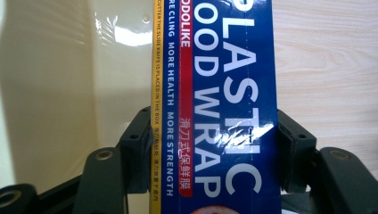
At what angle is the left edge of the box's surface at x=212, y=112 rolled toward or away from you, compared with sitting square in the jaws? 3° toward me.
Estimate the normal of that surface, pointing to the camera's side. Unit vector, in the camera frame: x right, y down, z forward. (0.05, -0.15, -0.99)
